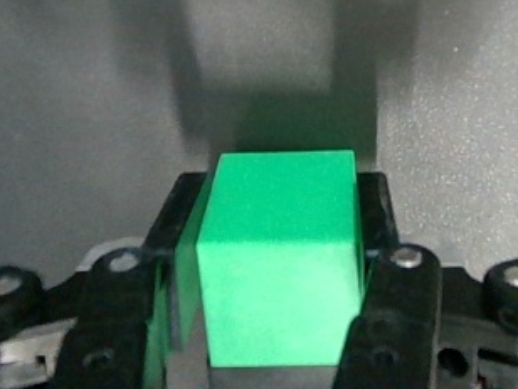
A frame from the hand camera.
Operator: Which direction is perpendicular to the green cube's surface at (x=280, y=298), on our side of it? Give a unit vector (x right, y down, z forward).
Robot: [-0.11, 0.55, -0.82]
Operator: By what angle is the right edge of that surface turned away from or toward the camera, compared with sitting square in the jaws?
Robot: toward by 2 deg
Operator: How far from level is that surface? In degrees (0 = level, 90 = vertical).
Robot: 5 deg
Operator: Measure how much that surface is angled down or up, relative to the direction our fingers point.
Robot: down by 11 deg
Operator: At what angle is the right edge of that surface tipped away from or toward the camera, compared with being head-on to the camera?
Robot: toward by 6 deg
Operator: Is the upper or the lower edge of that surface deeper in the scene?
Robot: lower
